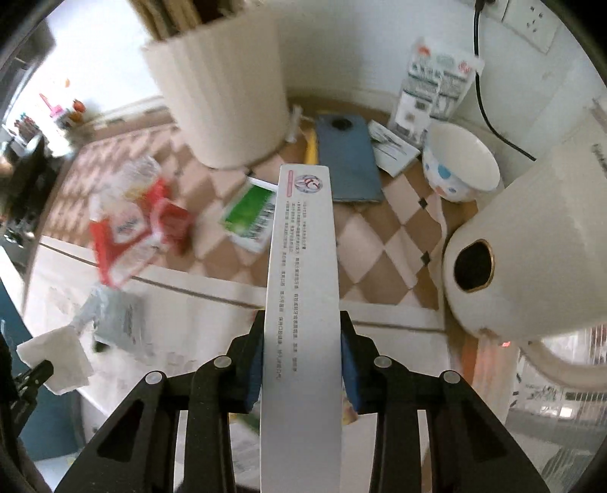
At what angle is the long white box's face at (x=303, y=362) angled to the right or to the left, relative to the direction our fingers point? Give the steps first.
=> Normal (right, down, forward): [0.06, -0.54, -0.84]
Fingers: [-0.01, -0.22, 0.98]
Result: to the right by 4°
